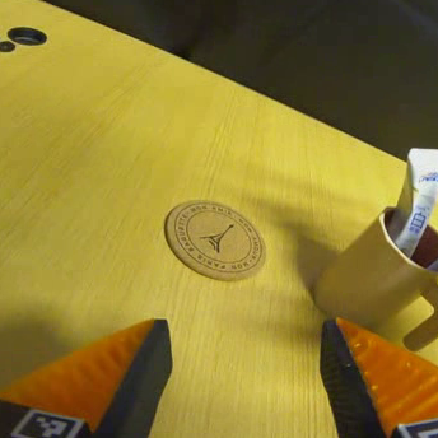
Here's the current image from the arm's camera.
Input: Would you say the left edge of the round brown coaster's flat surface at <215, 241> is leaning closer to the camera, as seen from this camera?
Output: Yes.
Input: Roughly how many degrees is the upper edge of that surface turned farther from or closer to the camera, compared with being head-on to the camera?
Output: Farther from the camera by 38 degrees.
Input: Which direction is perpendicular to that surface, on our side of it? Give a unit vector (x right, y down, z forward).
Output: [0.40, -0.62, -0.68]
